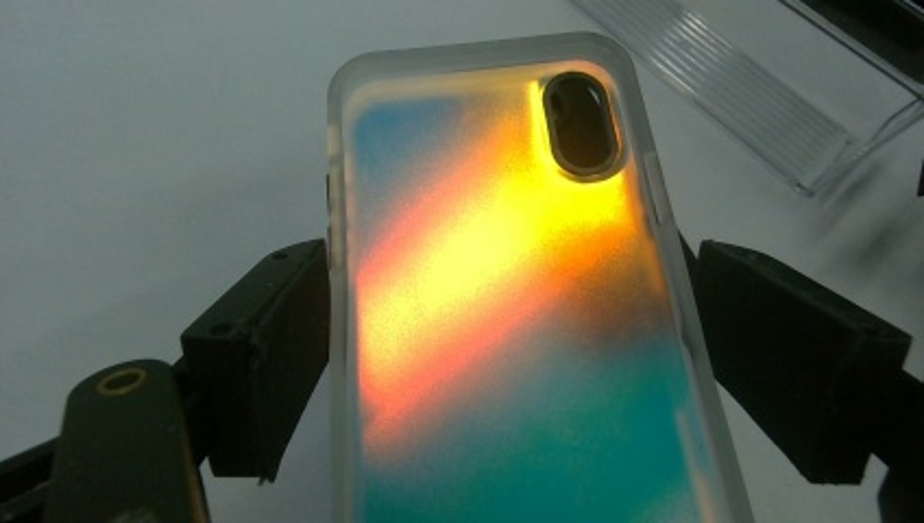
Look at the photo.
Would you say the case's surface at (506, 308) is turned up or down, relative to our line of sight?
up
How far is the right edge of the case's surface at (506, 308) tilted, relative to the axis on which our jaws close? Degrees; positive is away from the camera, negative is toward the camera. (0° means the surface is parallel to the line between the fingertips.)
-3
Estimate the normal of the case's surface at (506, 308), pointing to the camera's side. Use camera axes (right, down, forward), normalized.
x=-0.04, y=-0.29, z=-0.96
